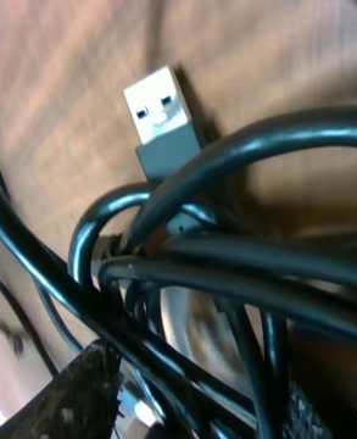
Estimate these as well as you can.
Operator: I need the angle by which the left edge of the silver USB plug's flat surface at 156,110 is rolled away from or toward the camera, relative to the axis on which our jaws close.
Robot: away from the camera by 38°
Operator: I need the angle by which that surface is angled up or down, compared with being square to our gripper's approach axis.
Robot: down by 4°
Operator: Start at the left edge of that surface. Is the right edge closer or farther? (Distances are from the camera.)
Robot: closer
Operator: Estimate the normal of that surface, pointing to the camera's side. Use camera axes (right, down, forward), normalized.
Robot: [-0.66, 0.37, -0.65]
